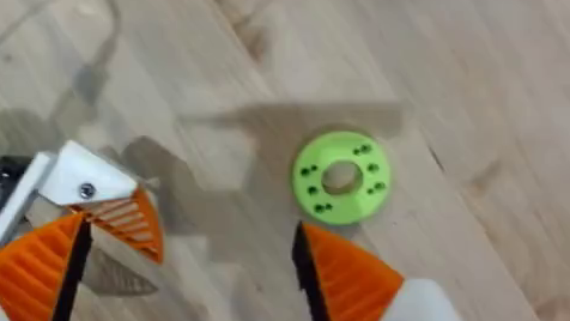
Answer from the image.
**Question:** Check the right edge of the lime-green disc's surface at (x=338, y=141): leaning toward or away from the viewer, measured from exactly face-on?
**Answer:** away from the viewer

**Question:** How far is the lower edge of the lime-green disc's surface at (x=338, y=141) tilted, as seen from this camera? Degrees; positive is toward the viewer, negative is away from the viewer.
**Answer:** -3

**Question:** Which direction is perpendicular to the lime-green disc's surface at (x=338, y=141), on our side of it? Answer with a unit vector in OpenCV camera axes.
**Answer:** [0.09, 0.08, -0.99]

